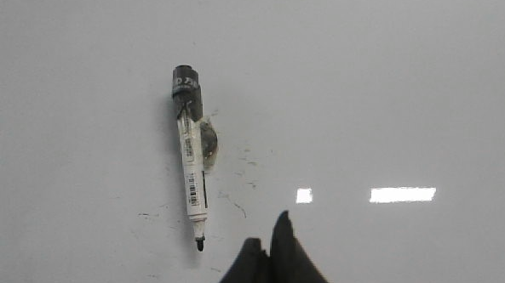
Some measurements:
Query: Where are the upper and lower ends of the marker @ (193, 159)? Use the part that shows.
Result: (184, 65) and (200, 251)
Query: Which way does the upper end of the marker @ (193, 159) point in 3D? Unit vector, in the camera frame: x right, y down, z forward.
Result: (-0.09, -0.99, 0.12)
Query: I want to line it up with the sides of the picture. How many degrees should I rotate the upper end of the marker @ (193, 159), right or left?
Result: turn it right by 5°
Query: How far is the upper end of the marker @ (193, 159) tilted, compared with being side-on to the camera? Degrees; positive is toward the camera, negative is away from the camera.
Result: -5
